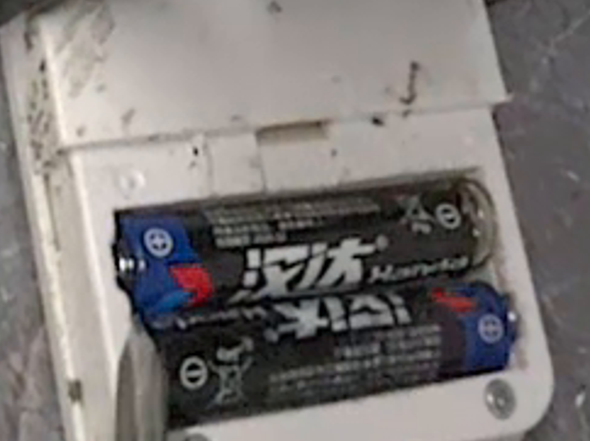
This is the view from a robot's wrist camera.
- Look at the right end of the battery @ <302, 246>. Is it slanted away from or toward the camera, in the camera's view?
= away
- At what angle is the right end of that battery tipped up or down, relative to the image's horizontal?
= up by 7°
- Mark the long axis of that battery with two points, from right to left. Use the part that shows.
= <491, 223> and <116, 268>
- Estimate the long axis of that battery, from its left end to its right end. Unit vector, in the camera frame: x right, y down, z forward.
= [0.86, -0.09, 0.51]
